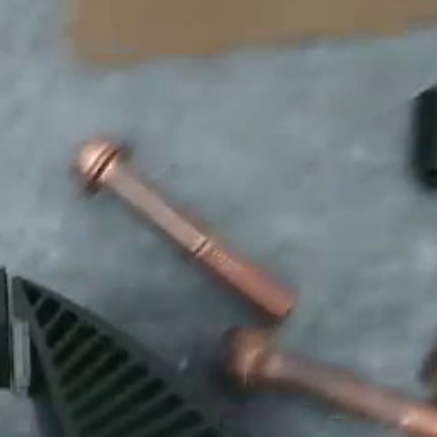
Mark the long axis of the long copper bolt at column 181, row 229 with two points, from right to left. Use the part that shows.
column 290, row 312 and column 79, row 151
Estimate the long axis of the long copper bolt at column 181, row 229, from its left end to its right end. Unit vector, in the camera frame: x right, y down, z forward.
(0.79, 0.60, -0.08)
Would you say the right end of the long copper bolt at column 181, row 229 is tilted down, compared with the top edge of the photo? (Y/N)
Y
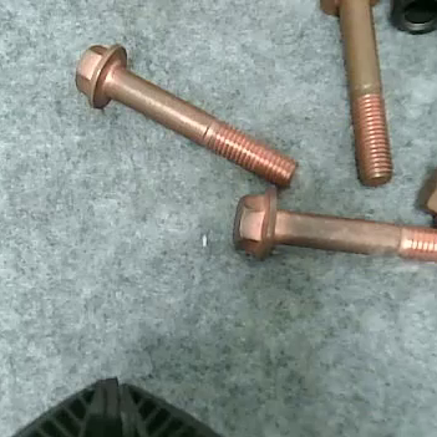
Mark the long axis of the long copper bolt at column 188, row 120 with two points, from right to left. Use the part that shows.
column 291, row 178 and column 80, row 60
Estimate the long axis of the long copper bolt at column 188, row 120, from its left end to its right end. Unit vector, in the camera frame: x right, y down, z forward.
(0.86, 0.50, -0.09)
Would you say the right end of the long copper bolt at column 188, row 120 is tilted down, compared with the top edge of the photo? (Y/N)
Y
